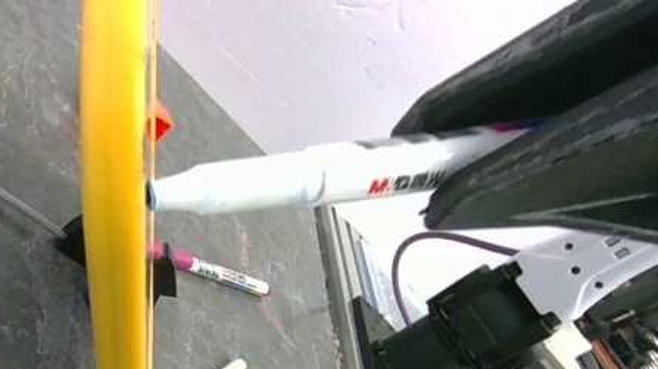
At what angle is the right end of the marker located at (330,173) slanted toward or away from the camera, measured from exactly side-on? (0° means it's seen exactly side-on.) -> 32 degrees away from the camera
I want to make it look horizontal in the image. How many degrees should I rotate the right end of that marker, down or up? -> Turn it 9 degrees down
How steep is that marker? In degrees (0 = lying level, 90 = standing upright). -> 40 degrees
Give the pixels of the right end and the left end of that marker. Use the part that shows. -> (548,138) and (147,203)
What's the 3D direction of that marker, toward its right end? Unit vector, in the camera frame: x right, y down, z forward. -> [0.86, -0.12, 0.49]
